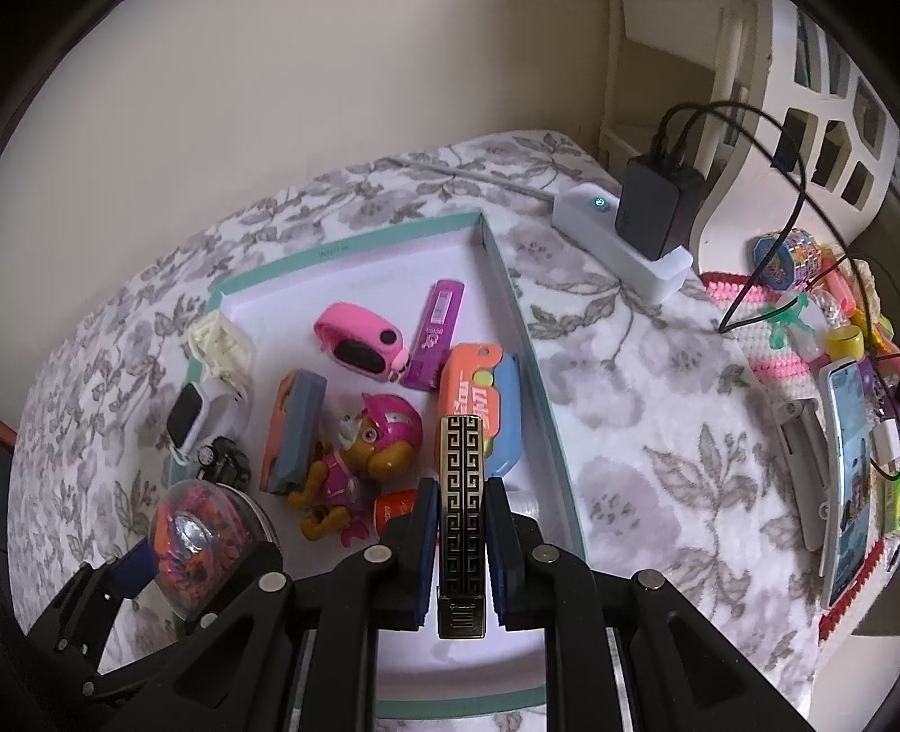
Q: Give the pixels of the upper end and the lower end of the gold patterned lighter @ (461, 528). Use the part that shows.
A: (459, 415) and (463, 639)
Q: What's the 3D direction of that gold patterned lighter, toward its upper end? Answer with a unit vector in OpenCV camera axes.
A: (-0.01, -0.86, 0.51)
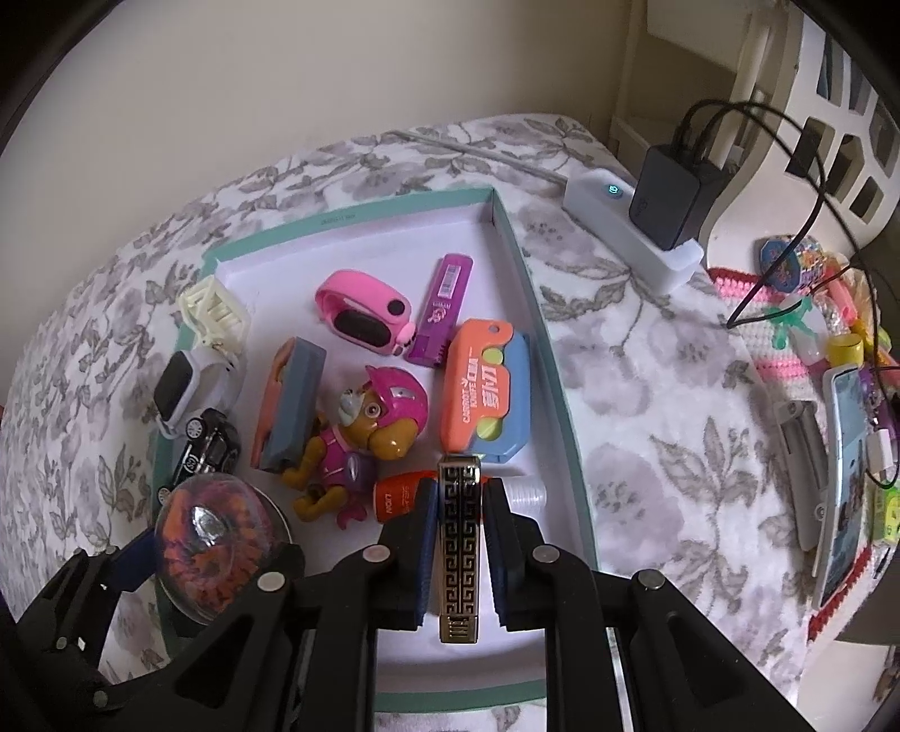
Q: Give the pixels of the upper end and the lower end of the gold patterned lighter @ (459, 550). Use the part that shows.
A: (461, 456) and (458, 644)
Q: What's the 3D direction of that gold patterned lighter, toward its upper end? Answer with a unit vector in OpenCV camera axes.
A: (0.01, -0.99, 0.13)
